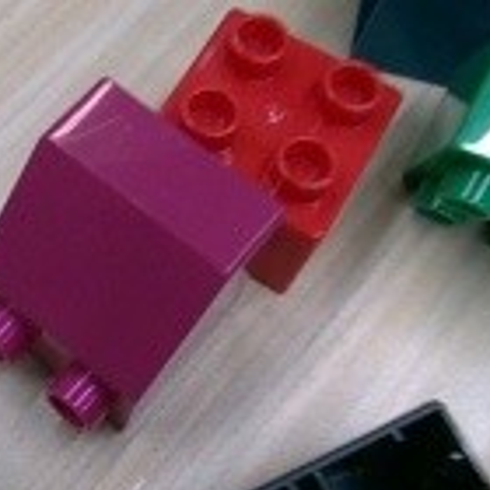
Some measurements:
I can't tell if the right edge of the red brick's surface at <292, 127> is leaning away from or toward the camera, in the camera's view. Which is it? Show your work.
Normal (right, down, forward): [0.22, -0.46, -0.86]
Result: Away
